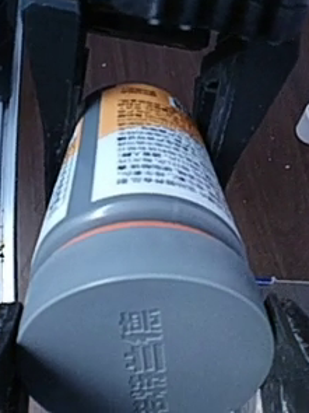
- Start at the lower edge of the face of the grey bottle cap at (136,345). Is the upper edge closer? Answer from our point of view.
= yes
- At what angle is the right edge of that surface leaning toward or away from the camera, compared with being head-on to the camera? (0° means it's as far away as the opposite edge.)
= away by 5 degrees
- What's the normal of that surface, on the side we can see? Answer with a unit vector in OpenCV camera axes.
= (0.11, 0.38, -0.92)
